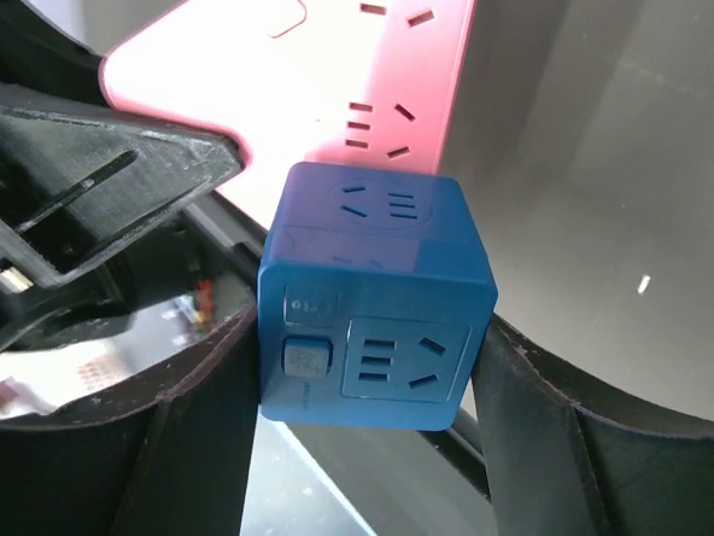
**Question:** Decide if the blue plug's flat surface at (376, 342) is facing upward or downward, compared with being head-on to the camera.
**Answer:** downward

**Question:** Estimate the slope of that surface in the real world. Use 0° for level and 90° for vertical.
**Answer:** 44 deg

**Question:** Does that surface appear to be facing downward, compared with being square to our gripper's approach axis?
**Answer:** nope

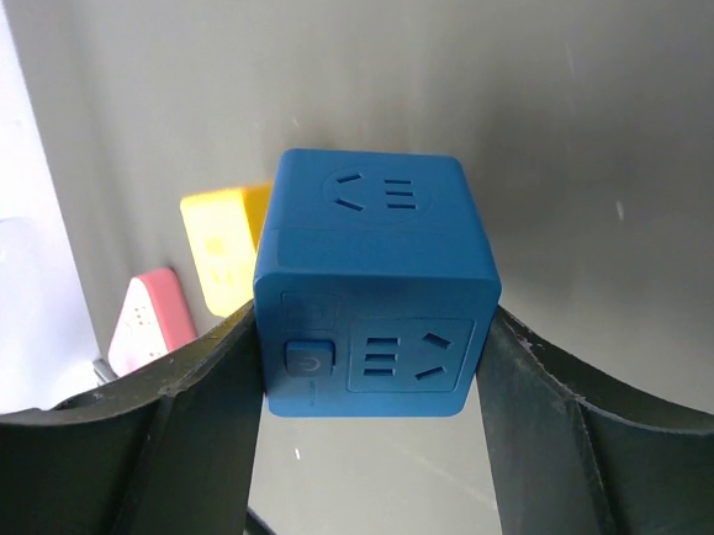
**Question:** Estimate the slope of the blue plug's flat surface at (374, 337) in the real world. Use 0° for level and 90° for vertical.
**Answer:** 49 deg

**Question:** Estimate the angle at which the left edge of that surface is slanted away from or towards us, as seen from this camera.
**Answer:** 3 deg towards us

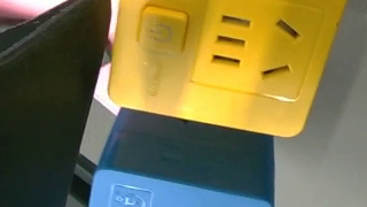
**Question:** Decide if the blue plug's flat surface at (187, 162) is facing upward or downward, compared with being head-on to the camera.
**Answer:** upward

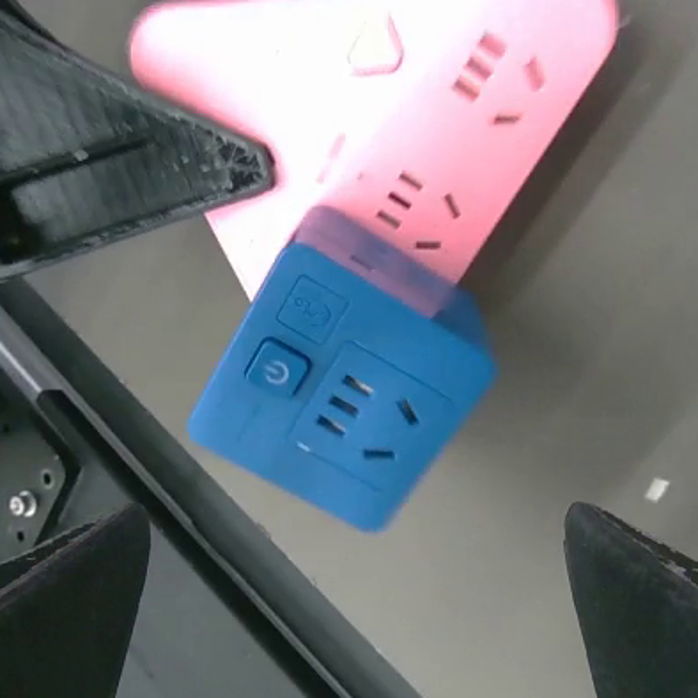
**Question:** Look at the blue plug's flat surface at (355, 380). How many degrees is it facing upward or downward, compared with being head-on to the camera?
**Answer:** 16 deg downward

